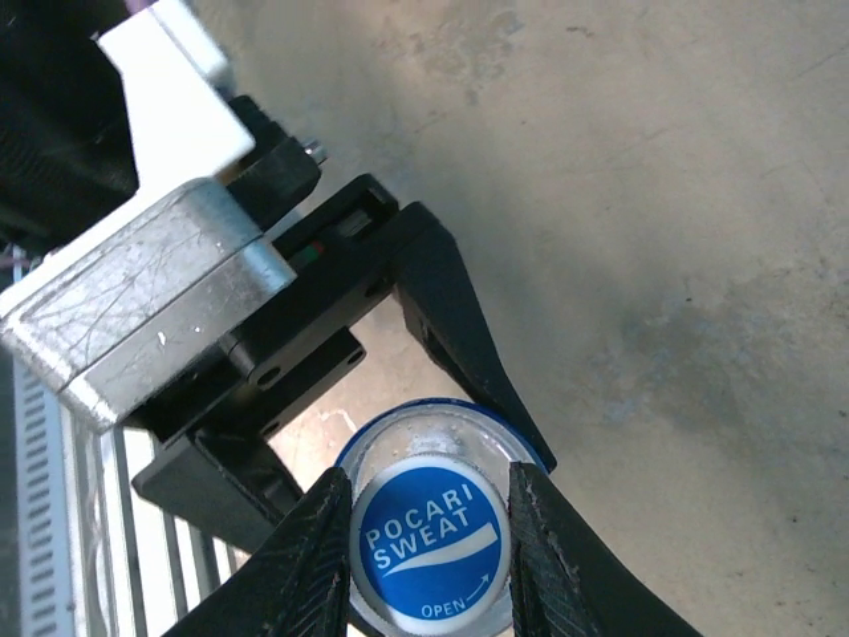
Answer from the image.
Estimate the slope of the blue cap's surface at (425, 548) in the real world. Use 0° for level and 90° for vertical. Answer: 11°
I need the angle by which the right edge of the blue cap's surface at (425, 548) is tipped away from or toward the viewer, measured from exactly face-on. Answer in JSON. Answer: {"direction": "toward", "degrees": 2}
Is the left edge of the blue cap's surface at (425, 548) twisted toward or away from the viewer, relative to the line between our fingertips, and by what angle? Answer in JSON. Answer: {"direction": "away", "degrees": 1}
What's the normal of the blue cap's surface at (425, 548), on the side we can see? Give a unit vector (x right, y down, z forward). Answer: (-0.04, -0.26, -0.97)
